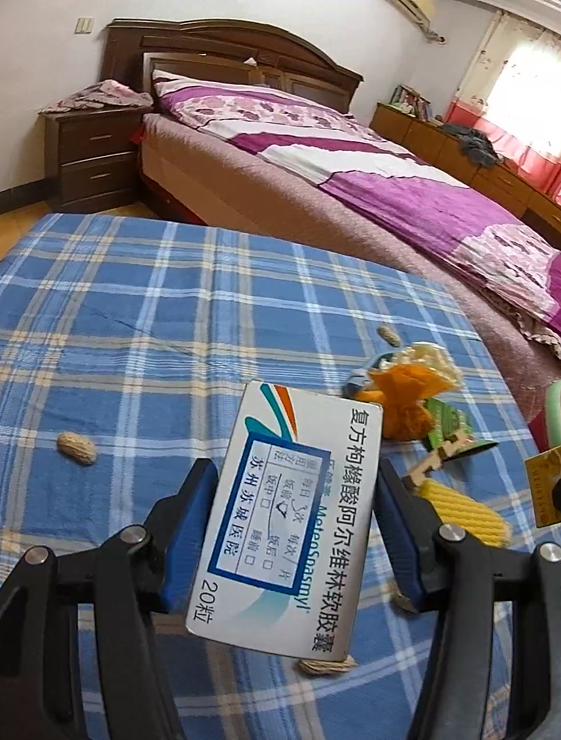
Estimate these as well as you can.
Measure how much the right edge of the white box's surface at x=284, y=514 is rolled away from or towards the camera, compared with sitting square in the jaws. away by 4°
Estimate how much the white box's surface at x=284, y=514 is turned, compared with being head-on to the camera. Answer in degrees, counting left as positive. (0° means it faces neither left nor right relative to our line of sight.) -3
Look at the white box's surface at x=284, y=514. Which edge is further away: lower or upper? upper
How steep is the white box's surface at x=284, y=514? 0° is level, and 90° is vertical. 16°
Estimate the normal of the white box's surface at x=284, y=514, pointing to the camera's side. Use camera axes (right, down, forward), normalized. [0.04, -0.55, -0.83]
